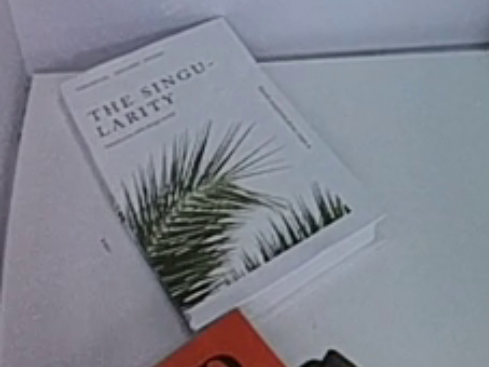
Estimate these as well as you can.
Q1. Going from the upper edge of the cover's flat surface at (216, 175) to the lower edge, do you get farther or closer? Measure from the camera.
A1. Closer.

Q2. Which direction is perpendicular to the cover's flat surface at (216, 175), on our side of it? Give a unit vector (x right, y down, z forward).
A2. (-0.10, -0.60, -0.79)

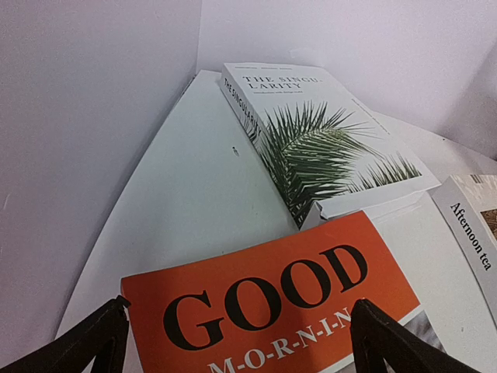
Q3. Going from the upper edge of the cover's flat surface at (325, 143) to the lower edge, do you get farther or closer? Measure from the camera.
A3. Closer.

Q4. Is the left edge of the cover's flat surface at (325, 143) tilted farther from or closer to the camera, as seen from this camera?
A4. Closer to the camera.

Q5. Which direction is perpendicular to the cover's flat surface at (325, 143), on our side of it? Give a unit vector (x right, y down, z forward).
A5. (0.14, -0.66, -0.73)

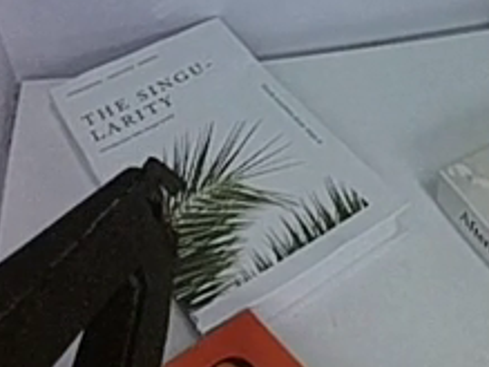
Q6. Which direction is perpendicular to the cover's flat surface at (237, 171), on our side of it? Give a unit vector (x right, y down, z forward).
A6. (-0.14, -0.61, -0.78)

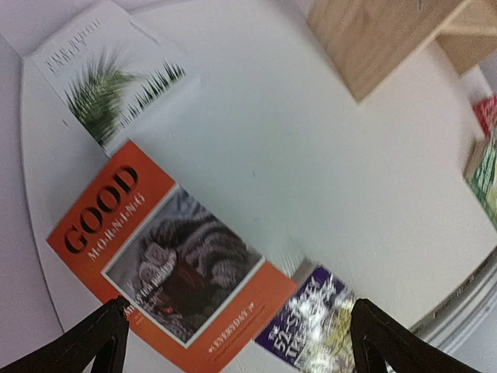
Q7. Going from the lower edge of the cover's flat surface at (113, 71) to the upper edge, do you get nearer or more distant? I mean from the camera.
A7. More distant.

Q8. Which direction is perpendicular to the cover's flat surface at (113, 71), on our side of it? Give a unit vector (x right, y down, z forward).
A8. (0.13, -0.19, -0.97)

